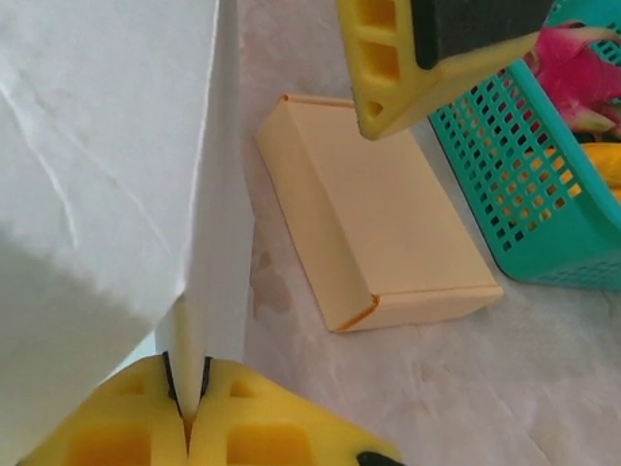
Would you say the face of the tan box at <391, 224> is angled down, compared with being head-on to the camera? nope
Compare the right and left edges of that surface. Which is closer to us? the left edge
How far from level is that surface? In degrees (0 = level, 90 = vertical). 0 degrees
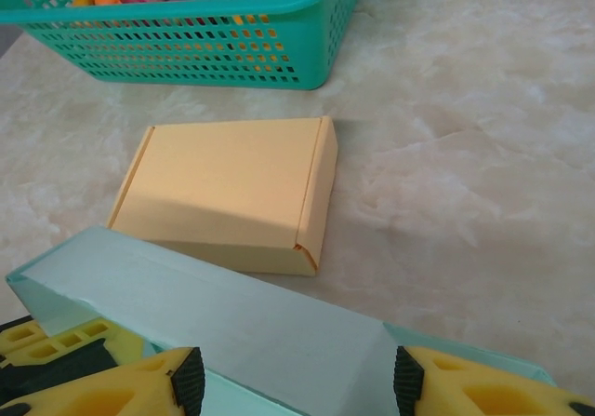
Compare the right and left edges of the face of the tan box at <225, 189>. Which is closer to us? the right edge
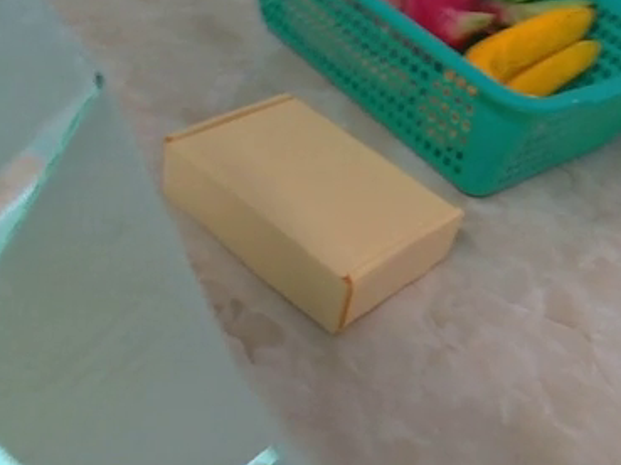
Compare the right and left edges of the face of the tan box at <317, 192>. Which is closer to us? the left edge
